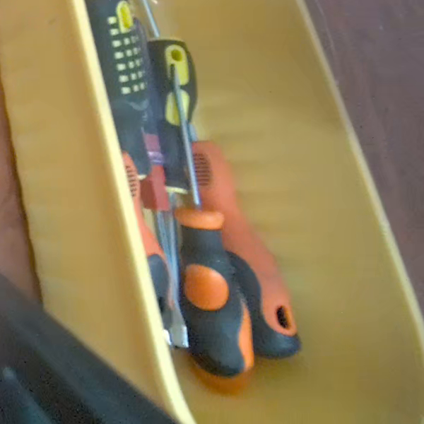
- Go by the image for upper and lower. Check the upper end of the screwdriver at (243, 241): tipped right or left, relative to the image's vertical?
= Left
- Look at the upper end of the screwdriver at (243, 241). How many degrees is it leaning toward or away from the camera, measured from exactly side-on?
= 0°
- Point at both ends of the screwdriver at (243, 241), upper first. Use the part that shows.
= (200, 141) and (293, 360)
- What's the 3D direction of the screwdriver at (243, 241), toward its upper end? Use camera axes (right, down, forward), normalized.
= [-0.23, -0.97, 0.04]
